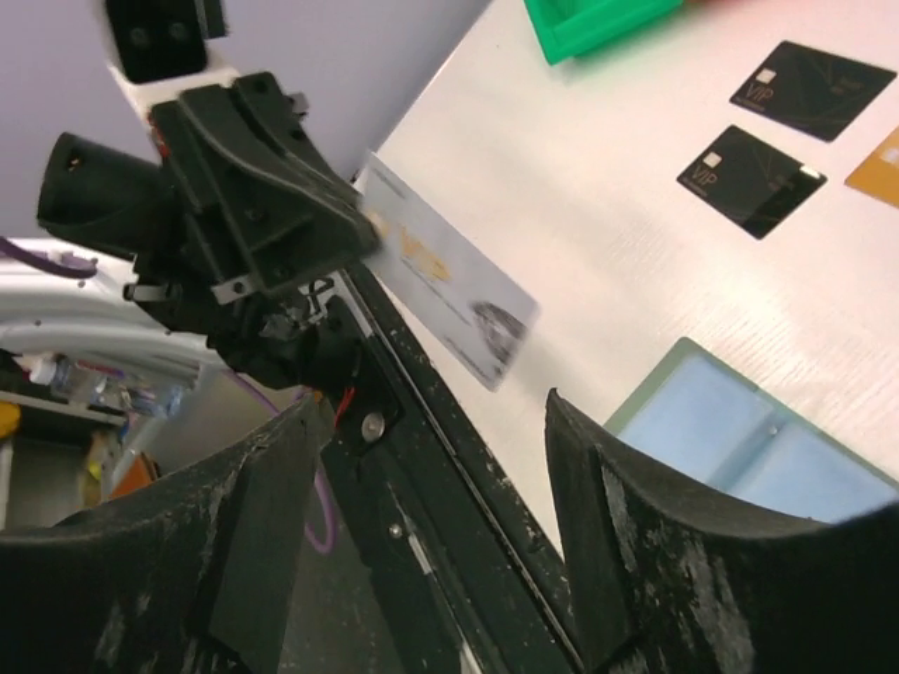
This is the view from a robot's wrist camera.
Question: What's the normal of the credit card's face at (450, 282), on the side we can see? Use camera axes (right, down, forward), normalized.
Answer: [-0.69, 0.42, -0.59]

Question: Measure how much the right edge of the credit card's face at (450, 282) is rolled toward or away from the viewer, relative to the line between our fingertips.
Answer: Toward by 44°

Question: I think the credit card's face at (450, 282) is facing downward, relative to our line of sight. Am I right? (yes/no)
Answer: Yes

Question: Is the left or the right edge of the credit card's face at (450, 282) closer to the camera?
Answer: Right

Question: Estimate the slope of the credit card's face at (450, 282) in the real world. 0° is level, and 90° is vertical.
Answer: 44°

